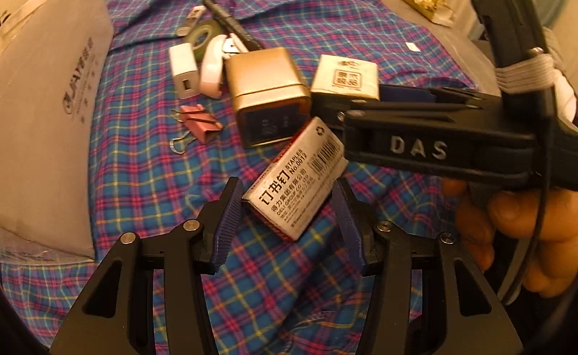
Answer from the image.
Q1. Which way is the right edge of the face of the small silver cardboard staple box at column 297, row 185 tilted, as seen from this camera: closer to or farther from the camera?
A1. farther

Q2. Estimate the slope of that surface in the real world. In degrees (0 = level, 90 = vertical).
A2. 29 degrees

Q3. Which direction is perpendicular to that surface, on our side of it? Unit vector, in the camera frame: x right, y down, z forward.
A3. (0.49, -0.07, -0.87)

